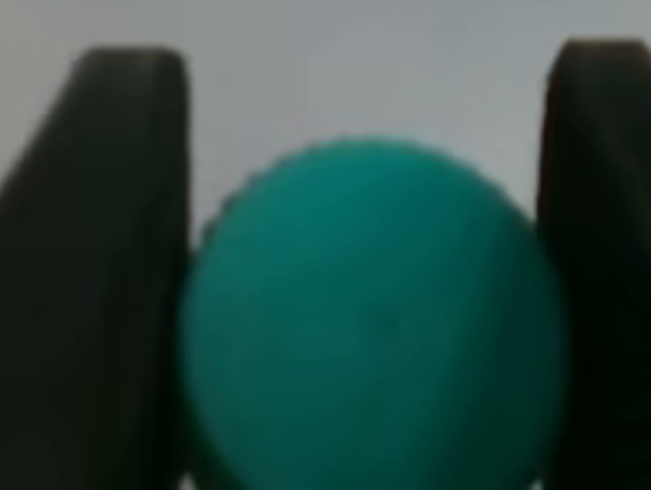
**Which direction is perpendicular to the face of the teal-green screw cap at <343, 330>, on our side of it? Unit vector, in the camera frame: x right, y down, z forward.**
(0.10, -0.38, -0.92)

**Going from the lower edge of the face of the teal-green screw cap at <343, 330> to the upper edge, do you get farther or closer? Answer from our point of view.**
Farther

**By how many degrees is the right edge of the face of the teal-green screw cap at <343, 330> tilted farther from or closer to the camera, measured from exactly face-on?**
Farther from the camera by 7°

